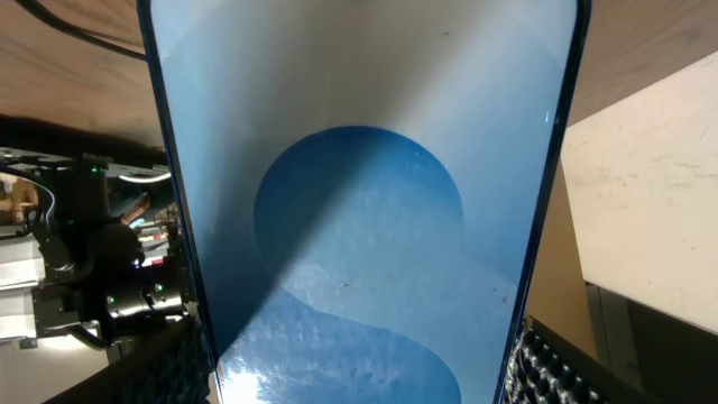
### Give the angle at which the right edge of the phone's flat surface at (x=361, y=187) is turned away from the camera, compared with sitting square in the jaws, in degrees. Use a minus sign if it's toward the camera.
-3

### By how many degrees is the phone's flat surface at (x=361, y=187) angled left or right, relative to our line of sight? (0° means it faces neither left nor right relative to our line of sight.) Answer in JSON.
{"direction": "left", "degrees": 3}

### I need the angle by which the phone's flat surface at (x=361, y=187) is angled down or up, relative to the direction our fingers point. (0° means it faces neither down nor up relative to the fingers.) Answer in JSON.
{"direction": "up", "degrees": 4}

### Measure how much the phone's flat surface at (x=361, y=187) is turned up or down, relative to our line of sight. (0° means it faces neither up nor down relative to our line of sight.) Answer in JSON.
{"direction": "down", "degrees": 20}

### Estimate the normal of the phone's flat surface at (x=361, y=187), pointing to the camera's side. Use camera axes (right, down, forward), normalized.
x=-0.06, y=0.37, z=-0.93

